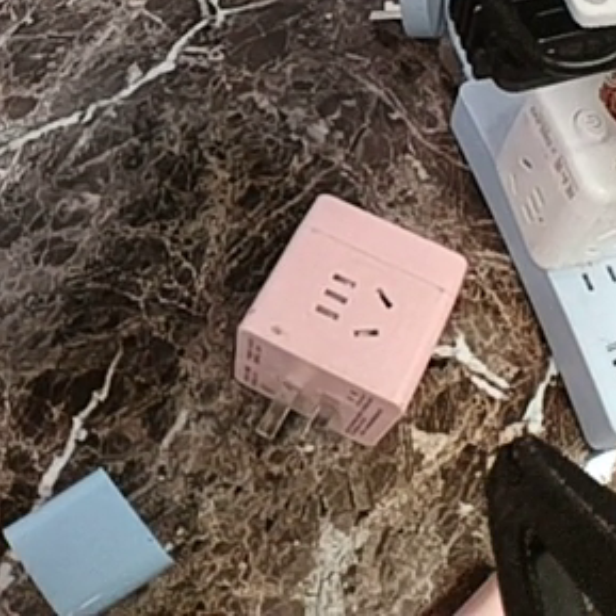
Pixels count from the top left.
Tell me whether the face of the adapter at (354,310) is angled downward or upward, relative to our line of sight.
upward
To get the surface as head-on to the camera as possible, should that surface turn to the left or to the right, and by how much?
turn it to the left by 10 degrees
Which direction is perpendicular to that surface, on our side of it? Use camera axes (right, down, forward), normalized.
x=0.10, y=-0.38, z=-0.92
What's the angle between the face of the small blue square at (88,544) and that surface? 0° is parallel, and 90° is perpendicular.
0 degrees
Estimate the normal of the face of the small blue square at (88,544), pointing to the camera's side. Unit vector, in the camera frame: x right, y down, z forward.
x=0.10, y=-0.39, z=-0.92
